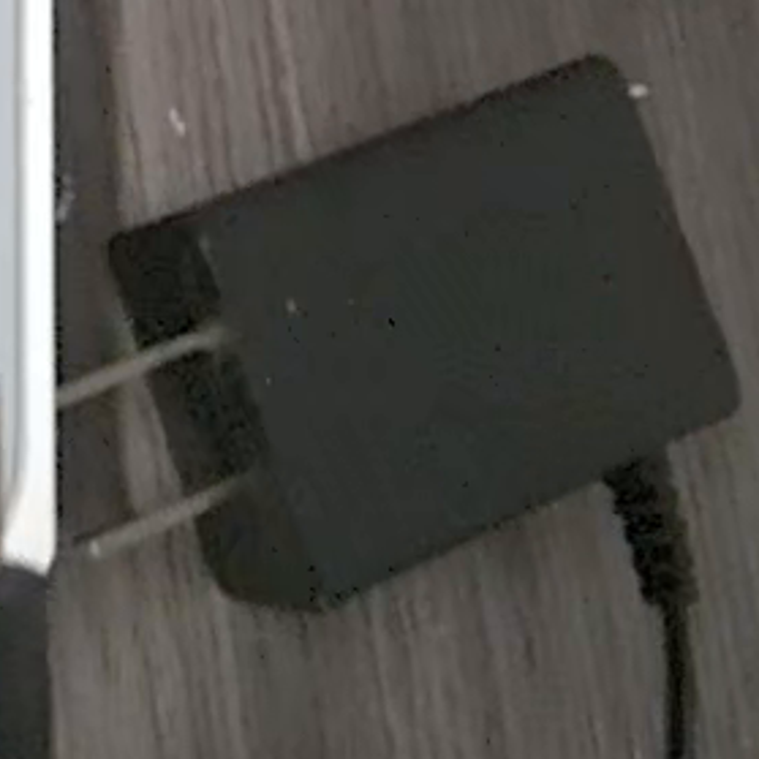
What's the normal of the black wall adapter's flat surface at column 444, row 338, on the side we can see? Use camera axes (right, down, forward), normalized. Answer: [0.46, -0.04, -0.89]
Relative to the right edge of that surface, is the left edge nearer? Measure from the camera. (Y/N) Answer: Y
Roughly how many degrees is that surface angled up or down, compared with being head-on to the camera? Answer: Up by 4 degrees
